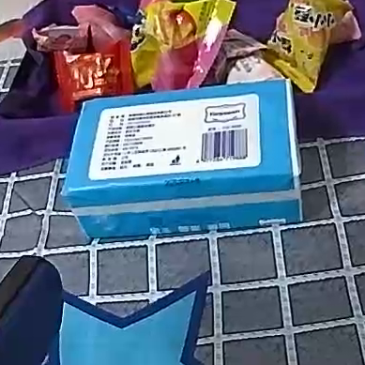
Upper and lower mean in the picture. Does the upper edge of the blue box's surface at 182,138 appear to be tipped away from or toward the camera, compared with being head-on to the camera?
Away
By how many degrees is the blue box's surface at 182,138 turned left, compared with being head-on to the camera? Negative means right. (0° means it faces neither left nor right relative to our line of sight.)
17
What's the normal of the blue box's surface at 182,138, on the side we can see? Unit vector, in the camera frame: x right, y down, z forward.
[-0.22, -0.59, -0.78]
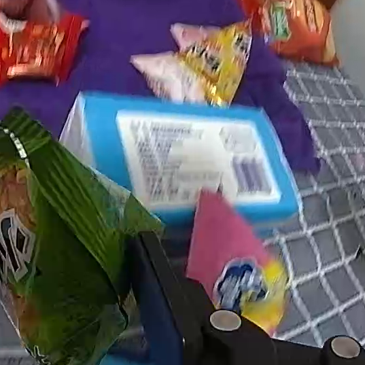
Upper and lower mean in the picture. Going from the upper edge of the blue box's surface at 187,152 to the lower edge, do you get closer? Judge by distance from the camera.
Yes
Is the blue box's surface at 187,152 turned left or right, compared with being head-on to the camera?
Right
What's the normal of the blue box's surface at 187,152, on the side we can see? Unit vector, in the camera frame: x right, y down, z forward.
[0.50, -0.45, -0.74]
